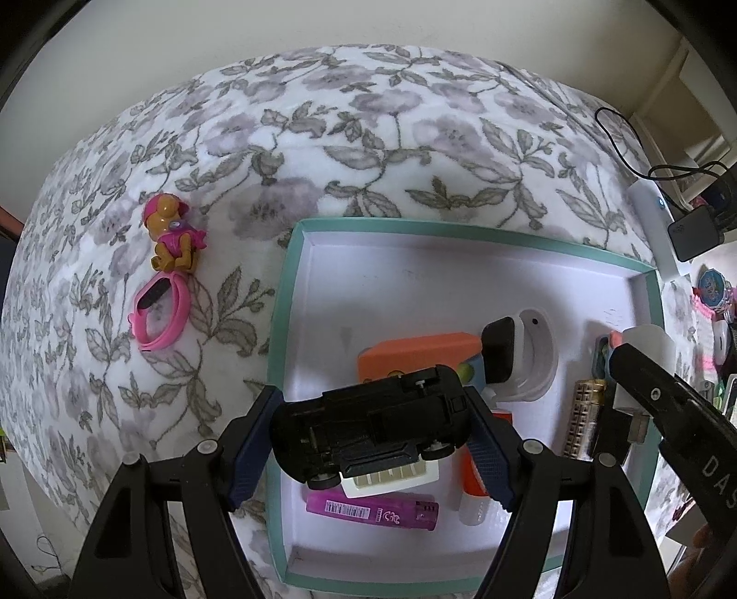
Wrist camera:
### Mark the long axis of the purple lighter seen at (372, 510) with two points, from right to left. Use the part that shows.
(438, 515) and (307, 499)

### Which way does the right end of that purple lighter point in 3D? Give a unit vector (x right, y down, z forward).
[0.99, 0.12, -0.07]

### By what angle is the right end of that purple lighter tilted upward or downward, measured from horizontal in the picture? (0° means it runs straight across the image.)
Down by 7 degrees

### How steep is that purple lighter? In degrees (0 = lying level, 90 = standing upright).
0 degrees

